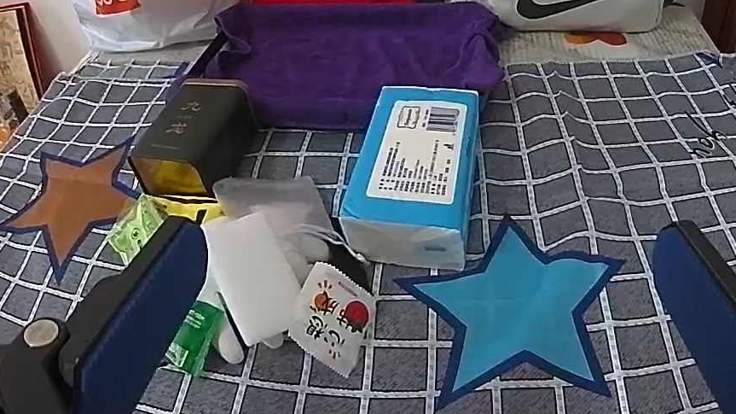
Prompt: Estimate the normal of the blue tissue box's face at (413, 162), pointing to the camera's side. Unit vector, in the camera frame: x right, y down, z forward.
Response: x=-0.12, y=-0.64, z=-0.76

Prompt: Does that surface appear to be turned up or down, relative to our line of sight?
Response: up

